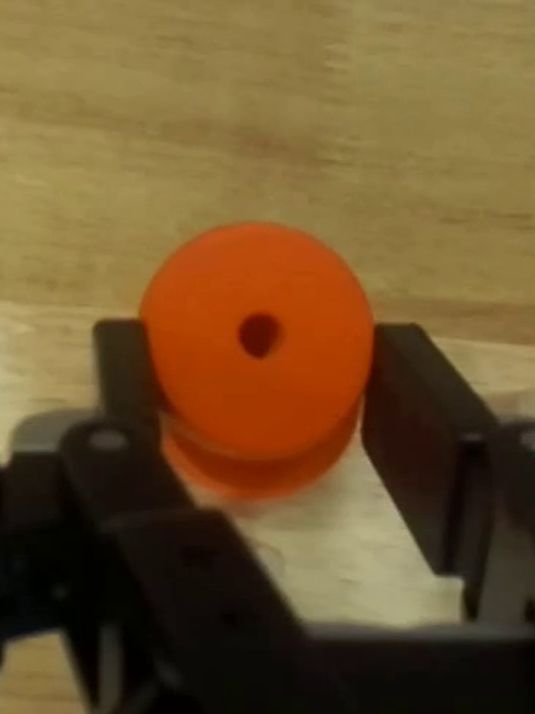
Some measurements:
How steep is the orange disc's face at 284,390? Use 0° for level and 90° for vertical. 11°
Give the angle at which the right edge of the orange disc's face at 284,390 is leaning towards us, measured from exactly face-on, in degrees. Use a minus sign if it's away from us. -5
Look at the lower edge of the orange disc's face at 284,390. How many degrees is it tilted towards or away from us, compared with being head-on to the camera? towards us by 3°
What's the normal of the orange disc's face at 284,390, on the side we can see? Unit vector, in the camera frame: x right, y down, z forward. (0.07, -0.08, -0.99)
